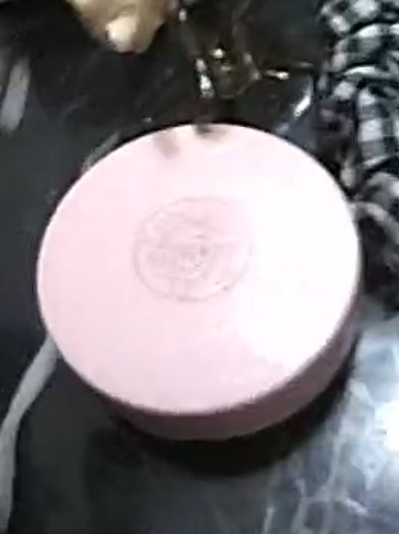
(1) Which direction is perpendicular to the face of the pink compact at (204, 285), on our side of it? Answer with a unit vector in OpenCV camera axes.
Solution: x=-0.17, y=-0.42, z=-0.89
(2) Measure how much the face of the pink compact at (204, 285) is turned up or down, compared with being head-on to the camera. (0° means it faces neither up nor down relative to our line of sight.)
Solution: 24° up
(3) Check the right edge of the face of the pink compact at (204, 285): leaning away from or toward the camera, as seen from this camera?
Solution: Toward the camera
